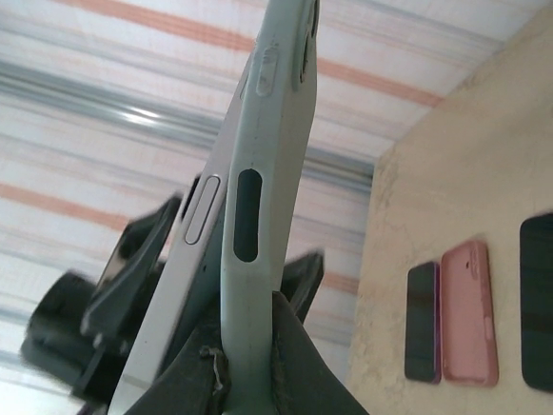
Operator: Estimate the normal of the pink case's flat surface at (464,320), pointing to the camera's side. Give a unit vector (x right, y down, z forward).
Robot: x=-0.96, y=-0.23, z=-0.12
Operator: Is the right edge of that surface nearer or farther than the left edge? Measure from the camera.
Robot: nearer
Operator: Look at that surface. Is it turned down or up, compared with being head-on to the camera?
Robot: up
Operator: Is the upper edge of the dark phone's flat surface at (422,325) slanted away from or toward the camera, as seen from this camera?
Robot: away from the camera
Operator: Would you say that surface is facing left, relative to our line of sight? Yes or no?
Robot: yes
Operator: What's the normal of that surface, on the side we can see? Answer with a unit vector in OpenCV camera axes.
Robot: x=-0.96, y=-0.24, z=-0.12
